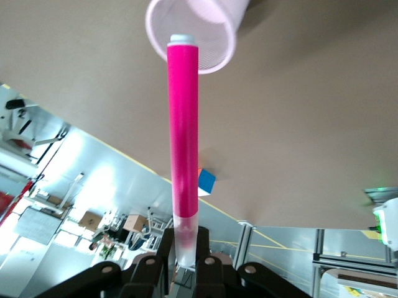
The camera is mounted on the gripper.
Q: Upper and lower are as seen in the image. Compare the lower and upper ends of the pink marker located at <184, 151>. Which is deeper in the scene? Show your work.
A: Ends: upper <183, 34>; lower <186, 267>
Axis, lower to upper (right, down, forward): (0.01, -0.90, -0.43)
Result: the lower end
